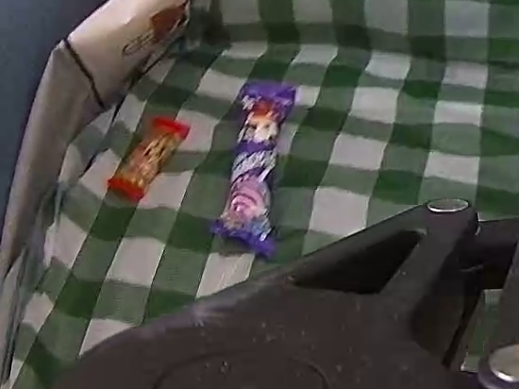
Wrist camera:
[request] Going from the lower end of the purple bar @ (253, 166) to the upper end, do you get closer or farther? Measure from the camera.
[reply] Farther.
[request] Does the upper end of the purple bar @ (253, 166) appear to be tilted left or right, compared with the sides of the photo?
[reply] Right.
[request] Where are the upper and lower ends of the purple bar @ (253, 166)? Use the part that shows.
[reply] (269, 79) and (241, 253)
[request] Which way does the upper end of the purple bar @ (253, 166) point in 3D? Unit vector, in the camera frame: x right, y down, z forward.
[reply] [0.16, -0.83, 0.53]
